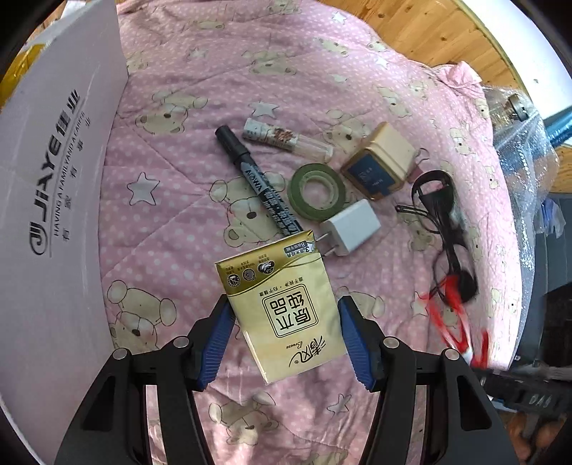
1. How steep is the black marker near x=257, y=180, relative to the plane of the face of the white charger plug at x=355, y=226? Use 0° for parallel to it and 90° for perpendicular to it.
1 degree
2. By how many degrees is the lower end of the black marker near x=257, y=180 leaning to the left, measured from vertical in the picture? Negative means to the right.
-35
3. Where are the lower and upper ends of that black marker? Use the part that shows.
x=295, y=235 and x=219, y=127
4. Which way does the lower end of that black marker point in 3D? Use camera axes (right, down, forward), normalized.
(0.57, 0.83, -0.01)
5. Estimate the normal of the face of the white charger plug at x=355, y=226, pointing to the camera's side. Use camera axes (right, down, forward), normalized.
(0.27, -0.18, -0.95)
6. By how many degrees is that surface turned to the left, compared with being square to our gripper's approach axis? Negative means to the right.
-16
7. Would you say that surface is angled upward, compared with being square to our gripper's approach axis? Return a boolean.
true
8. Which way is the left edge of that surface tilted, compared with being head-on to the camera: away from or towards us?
towards
